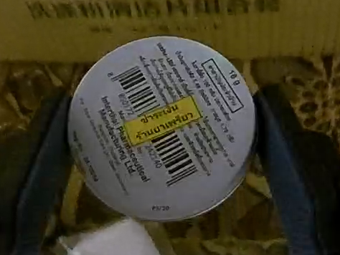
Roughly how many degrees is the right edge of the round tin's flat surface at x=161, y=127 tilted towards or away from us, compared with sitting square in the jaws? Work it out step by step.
Normal (right, down, forward): [-0.12, -0.22, -0.97]
Line between the fingertips: [1.00, 0.00, 0.02]
Result: 8 degrees towards us
